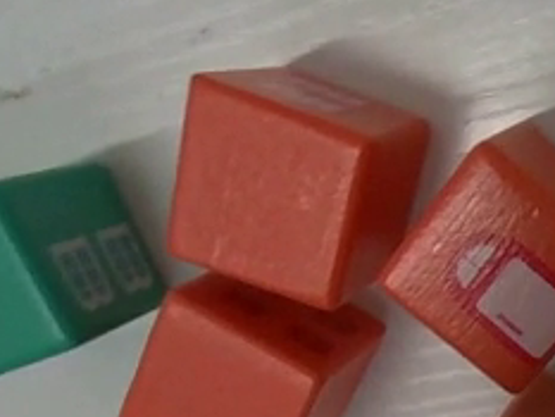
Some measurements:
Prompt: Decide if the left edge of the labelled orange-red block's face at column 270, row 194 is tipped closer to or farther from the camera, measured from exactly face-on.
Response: Farther.

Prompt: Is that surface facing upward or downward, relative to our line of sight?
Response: Down.

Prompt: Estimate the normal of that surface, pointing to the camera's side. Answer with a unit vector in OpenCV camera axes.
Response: [-0.44, 0.18, -0.88]

